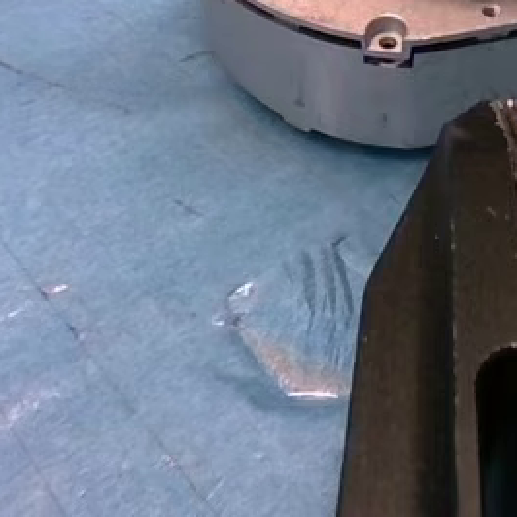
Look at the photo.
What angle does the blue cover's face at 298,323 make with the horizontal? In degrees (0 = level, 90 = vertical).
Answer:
0°
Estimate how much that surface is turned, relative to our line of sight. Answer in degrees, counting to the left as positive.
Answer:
4
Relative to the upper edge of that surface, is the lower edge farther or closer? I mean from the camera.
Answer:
closer
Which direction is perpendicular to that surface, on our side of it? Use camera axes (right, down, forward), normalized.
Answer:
[-0.09, -0.65, -0.75]
